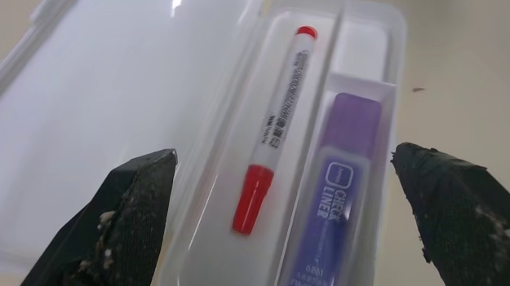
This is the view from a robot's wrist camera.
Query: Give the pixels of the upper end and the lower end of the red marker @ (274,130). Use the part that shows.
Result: (308,26) and (240,233)
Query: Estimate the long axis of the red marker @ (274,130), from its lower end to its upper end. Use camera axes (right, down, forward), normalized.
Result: [0.30, -0.85, 0.43]
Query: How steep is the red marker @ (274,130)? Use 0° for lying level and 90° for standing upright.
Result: 4 degrees
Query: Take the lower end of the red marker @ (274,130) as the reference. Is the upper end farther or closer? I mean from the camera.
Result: farther
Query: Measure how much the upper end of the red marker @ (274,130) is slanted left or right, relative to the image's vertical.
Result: 18 degrees right
